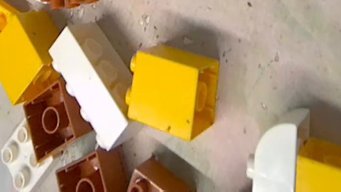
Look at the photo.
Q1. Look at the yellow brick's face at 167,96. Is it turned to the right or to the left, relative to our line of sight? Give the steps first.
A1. Normal (right, down, forward): (-0.45, 0.18, -0.88)
Result: to the left

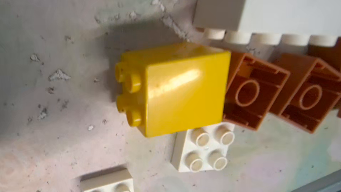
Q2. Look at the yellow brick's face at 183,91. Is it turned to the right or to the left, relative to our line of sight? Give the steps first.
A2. Normal (right, down, forward): (0.49, 0.32, -0.81)
Result: to the right

